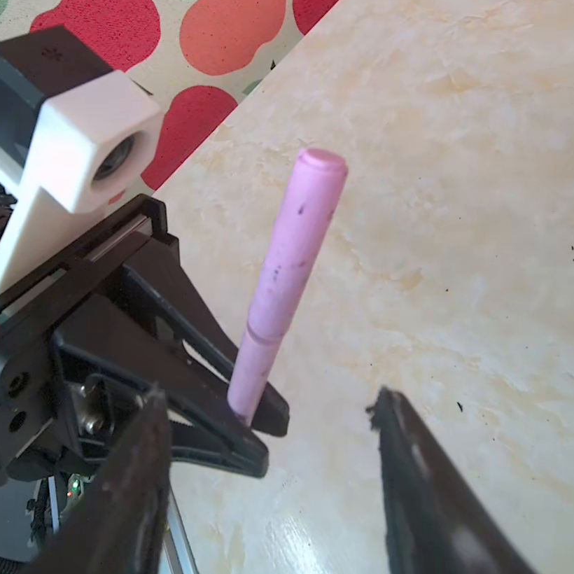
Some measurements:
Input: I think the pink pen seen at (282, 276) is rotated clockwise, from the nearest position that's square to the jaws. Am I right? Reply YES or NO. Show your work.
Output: Ends: lower (236, 419); upper (324, 150)
Axis, upper to lower (right, down, forward): x=-0.26, y=0.68, z=0.68
Fingers: x=-0.04, y=-0.67, z=0.74
Result: YES
